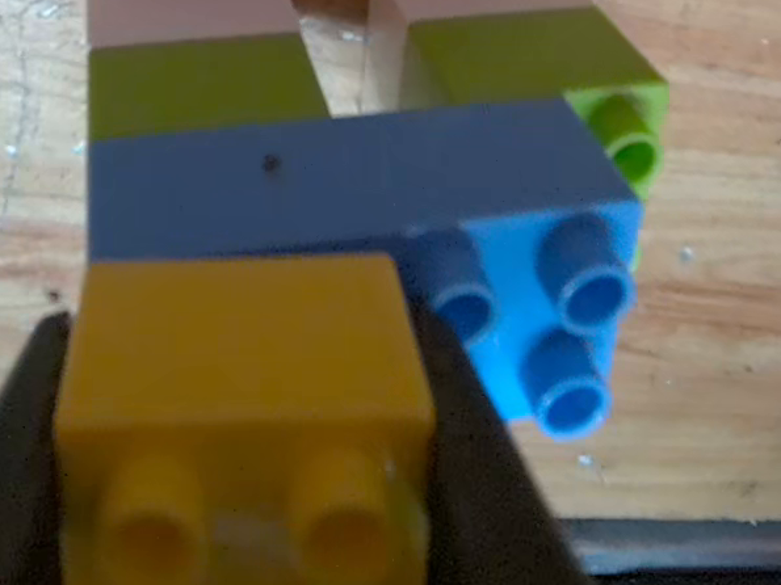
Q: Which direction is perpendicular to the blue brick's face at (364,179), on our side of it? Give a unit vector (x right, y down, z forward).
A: [0.09, -0.66, -0.75]
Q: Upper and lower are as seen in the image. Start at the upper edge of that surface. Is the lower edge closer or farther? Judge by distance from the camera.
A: closer
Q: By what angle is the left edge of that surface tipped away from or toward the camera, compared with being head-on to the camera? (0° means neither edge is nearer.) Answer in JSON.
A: {"direction": "toward", "degrees": 6}
